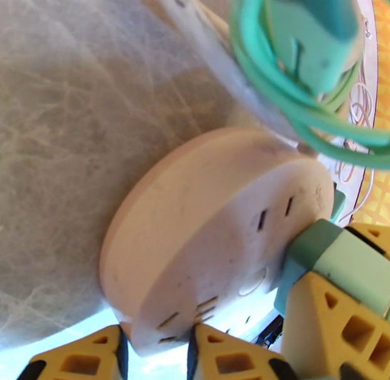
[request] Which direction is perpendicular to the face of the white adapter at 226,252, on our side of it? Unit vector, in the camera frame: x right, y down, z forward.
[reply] [0.55, 0.42, -0.72]
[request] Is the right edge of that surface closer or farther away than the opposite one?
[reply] farther away
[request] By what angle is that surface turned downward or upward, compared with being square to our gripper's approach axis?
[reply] 2 degrees downward
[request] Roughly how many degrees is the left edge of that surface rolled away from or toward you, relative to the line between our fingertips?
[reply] 25 degrees toward me
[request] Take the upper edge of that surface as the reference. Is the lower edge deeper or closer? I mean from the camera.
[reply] deeper
